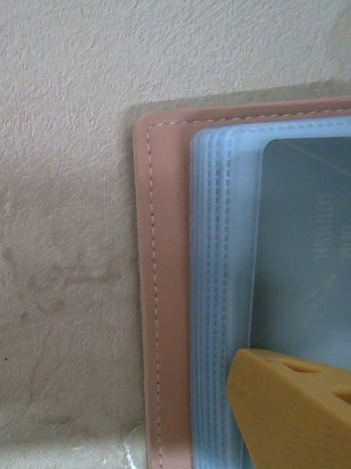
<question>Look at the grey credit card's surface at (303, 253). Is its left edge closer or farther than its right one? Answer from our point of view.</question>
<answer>closer</answer>
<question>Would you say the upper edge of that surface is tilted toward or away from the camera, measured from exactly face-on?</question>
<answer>toward</answer>
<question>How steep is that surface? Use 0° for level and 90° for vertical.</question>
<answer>5 degrees</answer>
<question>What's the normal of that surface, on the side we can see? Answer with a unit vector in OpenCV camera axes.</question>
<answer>x=0.40, y=0.17, z=-0.90</answer>
